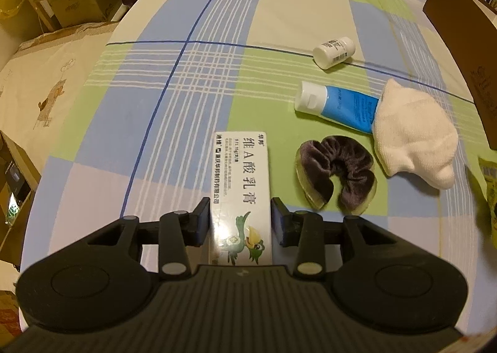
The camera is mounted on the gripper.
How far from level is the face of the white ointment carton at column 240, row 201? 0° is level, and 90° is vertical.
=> 3 deg
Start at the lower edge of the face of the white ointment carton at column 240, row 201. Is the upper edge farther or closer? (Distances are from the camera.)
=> farther
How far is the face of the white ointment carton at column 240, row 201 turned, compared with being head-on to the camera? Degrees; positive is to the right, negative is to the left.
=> 0
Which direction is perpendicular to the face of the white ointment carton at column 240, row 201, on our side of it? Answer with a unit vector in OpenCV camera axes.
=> (0.03, -0.35, -0.94)
